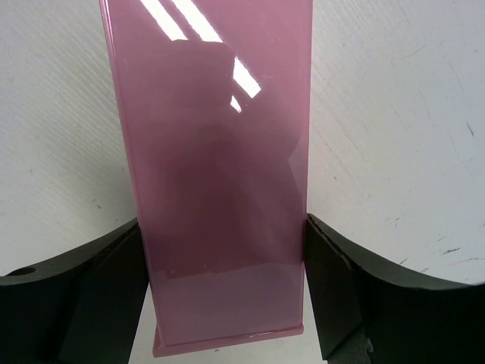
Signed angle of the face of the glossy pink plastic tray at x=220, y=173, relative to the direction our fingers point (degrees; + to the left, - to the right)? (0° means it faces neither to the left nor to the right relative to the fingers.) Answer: -11
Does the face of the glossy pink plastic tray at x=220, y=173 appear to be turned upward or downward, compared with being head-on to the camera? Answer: Down
